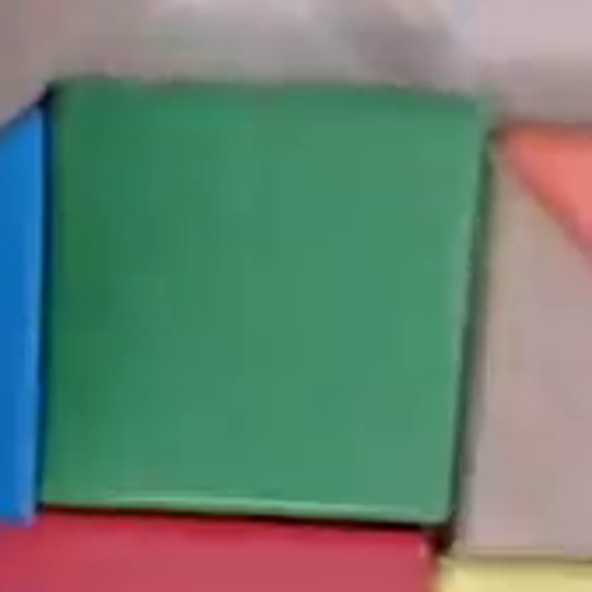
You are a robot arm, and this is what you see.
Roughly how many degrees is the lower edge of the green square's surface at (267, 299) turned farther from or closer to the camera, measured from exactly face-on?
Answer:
6 degrees farther from the camera
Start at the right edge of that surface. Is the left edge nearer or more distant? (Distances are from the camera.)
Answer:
Nearer
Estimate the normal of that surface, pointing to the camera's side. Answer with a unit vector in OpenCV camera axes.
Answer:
[0.19, 0.10, -0.98]
